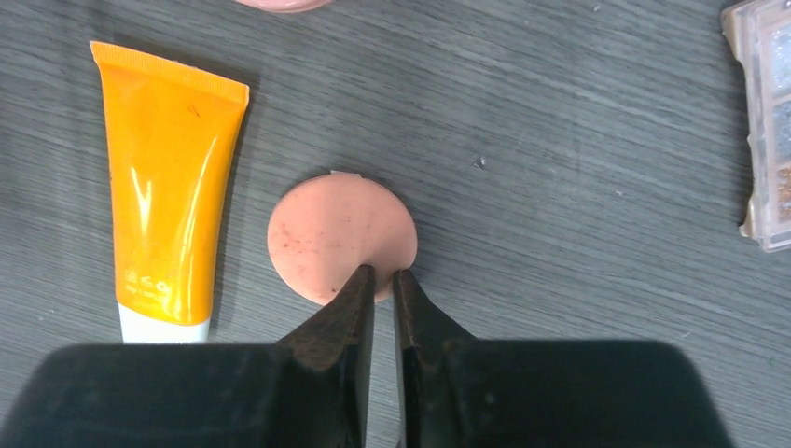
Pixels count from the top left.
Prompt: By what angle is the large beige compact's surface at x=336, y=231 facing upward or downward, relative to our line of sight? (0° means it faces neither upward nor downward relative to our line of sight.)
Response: 23° down

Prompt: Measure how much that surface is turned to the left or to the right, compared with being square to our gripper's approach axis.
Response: 5° left

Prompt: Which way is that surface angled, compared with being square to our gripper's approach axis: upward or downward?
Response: up

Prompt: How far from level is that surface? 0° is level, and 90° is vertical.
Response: 5°

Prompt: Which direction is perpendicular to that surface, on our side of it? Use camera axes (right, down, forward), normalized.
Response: (-0.07, 0.37, -0.93)

